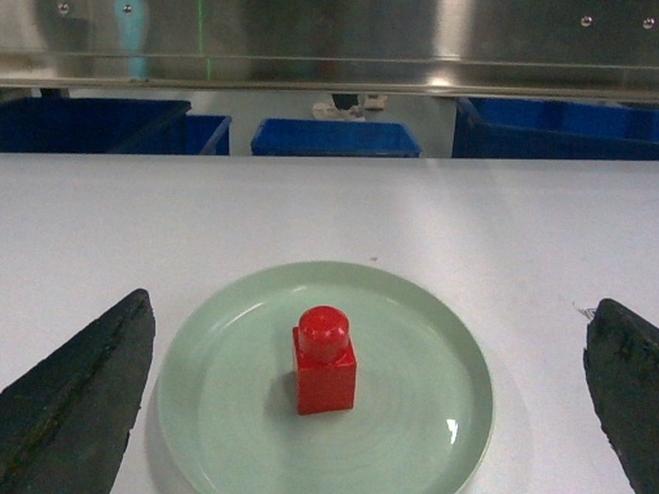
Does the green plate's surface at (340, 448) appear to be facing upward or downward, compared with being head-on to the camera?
Upward.
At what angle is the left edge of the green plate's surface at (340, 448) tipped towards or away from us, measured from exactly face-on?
Towards us by 3°.
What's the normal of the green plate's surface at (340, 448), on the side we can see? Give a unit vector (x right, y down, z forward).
[0.02, -0.79, -0.61]
